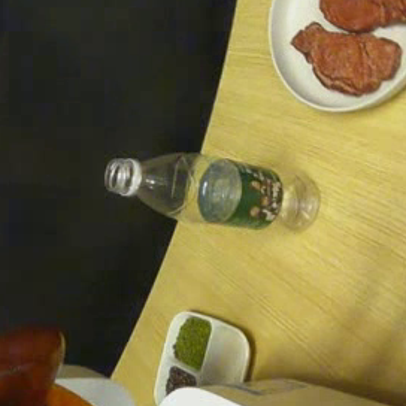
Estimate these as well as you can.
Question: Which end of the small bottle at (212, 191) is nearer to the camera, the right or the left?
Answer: Left

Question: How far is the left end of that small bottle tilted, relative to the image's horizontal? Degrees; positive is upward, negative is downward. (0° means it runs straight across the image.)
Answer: 9

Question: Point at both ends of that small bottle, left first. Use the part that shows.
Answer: (104, 175) and (318, 207)

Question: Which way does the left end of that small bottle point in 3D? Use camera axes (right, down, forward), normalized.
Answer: (-0.82, -0.13, -0.56)

